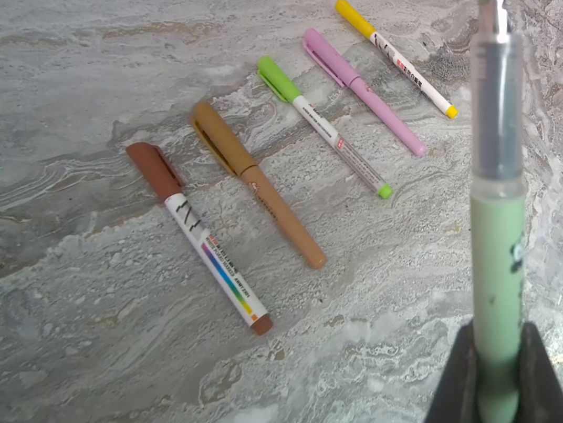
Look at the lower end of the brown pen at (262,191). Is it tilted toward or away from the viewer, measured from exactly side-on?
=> Toward.
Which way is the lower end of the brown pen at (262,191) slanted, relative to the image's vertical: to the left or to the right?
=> Right.
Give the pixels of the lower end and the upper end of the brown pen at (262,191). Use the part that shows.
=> (324,265) and (192,106)
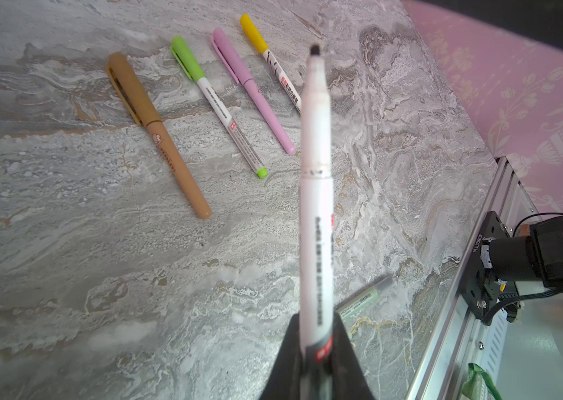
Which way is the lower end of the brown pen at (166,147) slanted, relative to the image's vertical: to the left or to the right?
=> Right.
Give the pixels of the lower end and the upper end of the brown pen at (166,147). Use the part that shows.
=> (208,217) and (109,54)
